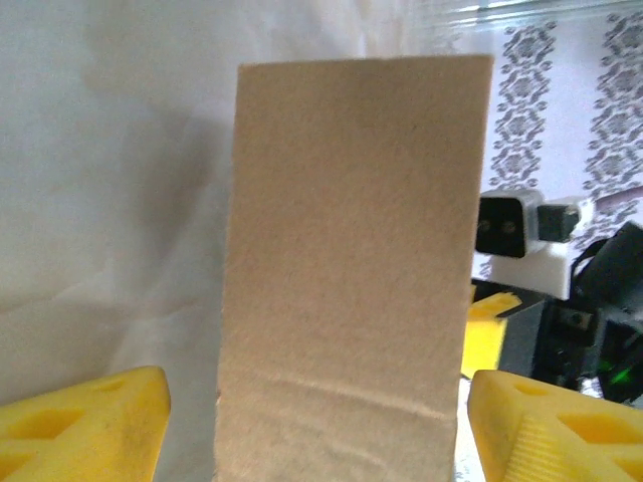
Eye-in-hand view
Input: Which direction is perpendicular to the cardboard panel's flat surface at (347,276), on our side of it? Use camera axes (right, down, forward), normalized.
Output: (-0.27, 0.10, -0.96)
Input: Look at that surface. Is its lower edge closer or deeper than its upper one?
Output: Deeper.
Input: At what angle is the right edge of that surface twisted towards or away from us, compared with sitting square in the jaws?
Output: Towards us by 16 degrees.
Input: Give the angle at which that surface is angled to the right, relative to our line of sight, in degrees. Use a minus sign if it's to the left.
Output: -12
